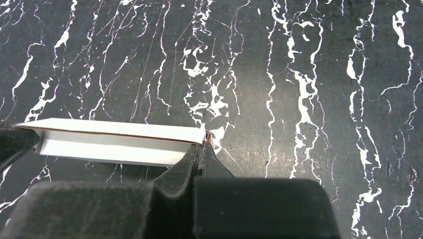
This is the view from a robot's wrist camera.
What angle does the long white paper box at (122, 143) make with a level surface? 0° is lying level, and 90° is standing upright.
2 degrees
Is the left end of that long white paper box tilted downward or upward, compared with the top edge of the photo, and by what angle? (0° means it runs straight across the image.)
upward by 4 degrees
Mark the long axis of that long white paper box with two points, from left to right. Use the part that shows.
(12, 135) and (204, 148)
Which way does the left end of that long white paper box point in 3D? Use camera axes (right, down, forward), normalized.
(-1.00, -0.06, 0.06)
